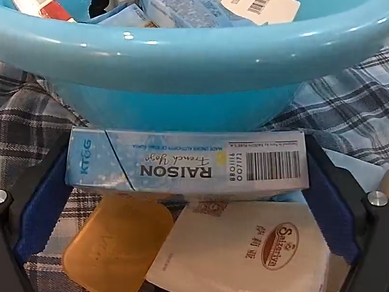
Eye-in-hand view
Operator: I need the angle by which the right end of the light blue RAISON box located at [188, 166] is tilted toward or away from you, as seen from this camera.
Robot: 2° away.
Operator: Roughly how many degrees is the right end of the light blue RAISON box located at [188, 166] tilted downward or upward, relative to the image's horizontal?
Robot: 2° down.
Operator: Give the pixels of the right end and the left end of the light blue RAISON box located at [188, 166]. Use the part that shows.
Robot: [310, 164] and [67, 155]
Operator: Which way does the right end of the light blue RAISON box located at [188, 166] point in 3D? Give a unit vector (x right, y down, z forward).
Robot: x=1.00, y=0.04, z=0.05
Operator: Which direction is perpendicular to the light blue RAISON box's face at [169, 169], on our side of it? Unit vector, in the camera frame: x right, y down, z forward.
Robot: x=0.03, y=-0.12, z=-0.99
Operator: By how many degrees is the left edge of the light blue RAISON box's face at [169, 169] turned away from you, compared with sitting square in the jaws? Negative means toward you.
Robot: 1
